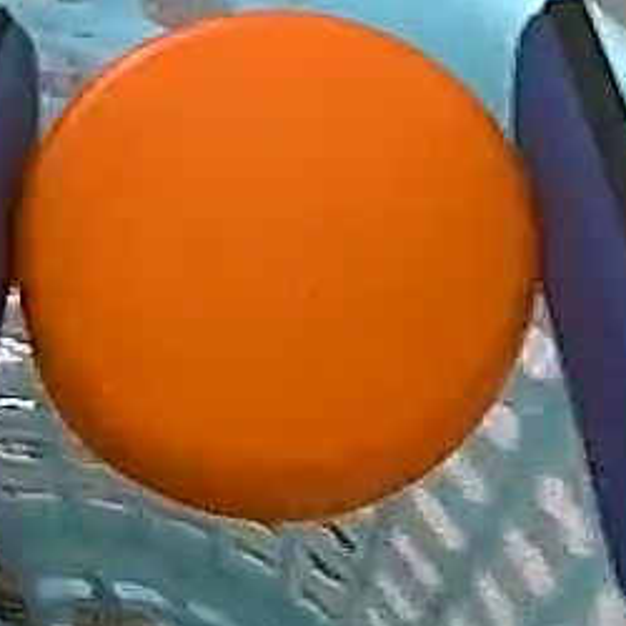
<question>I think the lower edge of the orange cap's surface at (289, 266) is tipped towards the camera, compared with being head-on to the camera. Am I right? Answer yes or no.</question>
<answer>Yes.</answer>
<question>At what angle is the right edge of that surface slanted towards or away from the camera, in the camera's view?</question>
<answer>5 degrees away.</answer>
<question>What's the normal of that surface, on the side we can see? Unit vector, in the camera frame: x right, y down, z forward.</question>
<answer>[0.10, -0.17, -0.98]</answer>
